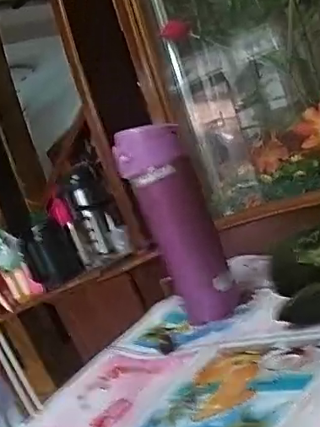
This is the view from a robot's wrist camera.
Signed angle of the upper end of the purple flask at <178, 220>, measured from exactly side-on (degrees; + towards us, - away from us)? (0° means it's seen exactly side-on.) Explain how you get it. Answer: Ends: upper <141, 121>; lower <218, 320>
Axis, lower to upper (right, down, forward): [-0.39, -0.92, -0.05]
Result: 4
